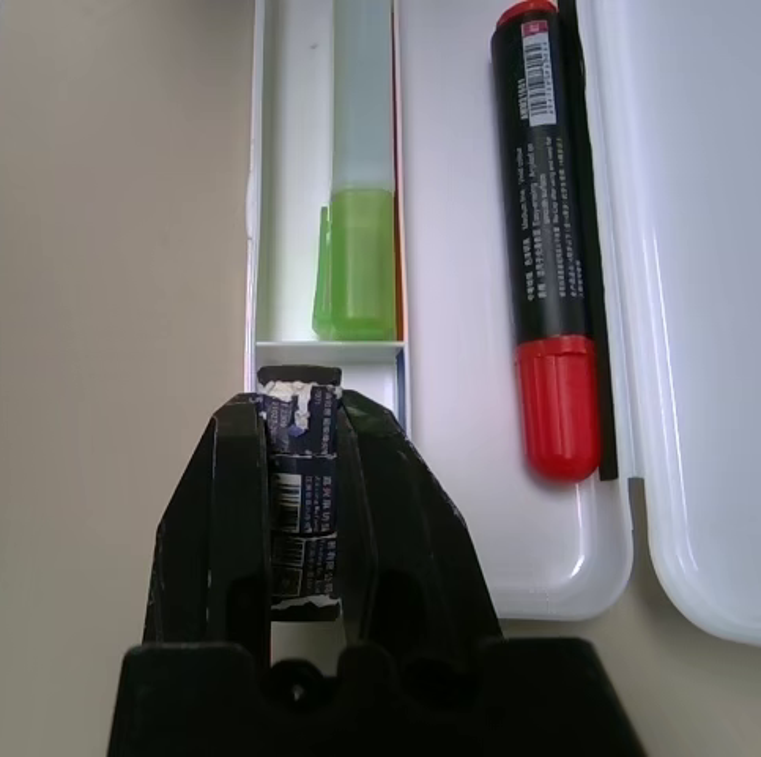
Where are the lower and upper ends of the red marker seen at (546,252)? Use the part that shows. (565,481) and (524,1)
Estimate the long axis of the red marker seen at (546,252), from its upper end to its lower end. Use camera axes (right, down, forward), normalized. (0.03, 0.99, -0.16)
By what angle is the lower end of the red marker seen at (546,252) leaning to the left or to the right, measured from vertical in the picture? Right by 5°
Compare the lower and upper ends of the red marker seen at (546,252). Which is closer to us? Lower
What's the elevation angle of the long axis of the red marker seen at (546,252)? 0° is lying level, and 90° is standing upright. 2°
